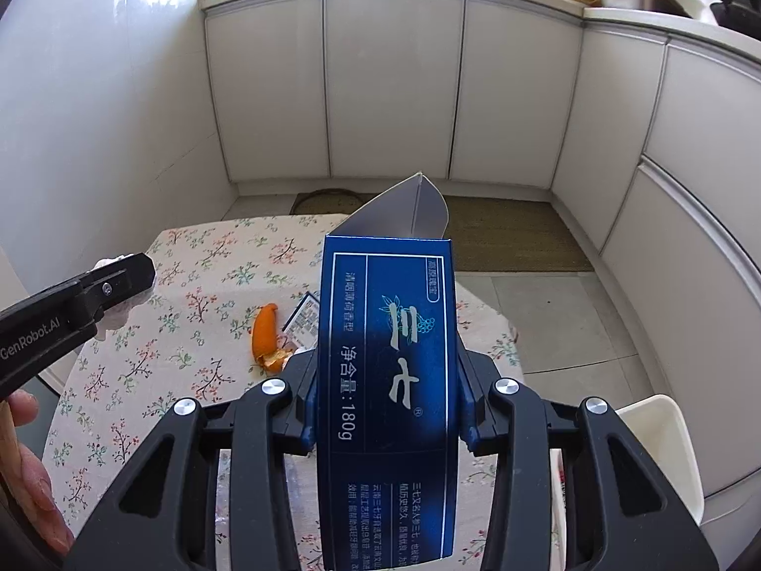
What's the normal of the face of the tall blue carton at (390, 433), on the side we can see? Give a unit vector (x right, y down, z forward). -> (0.08, -0.25, -0.97)
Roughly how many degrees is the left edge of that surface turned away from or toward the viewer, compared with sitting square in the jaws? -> Toward by 6°
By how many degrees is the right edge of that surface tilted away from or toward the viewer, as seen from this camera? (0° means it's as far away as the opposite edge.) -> Away by 6°
